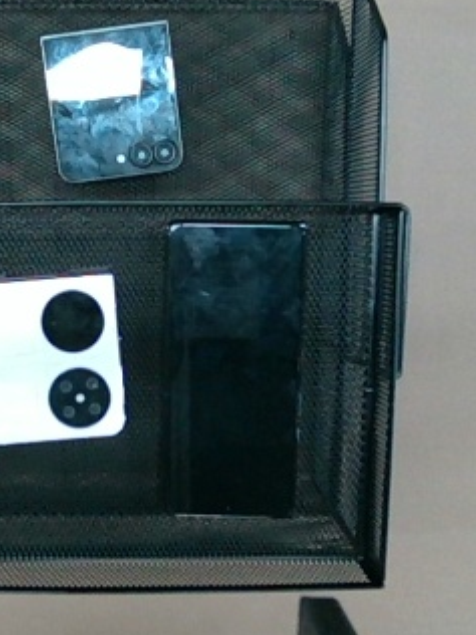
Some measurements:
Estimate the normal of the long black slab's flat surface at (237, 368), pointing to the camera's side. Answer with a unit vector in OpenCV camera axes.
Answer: x=0.14, y=0.15, z=-0.98
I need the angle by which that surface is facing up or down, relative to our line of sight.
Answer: Down by 13 degrees
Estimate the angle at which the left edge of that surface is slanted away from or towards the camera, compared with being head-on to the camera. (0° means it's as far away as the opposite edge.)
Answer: Towards the camera by 8 degrees
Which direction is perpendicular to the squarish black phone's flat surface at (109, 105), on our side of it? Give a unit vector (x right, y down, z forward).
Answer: x=0.15, y=0.17, z=-0.97
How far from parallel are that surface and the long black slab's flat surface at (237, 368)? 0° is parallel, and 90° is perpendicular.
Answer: 1 degree
